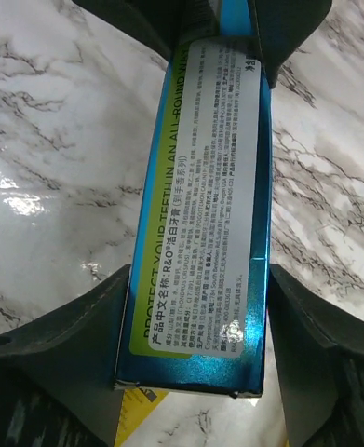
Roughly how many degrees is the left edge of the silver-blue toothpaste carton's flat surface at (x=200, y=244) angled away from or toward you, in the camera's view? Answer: Away from me by 6 degrees
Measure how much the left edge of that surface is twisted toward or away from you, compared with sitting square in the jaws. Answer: Away from me by 3 degrees
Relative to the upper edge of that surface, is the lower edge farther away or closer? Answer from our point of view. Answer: Closer
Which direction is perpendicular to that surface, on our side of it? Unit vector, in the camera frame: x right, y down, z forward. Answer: x=-0.15, y=-0.30, z=-0.94
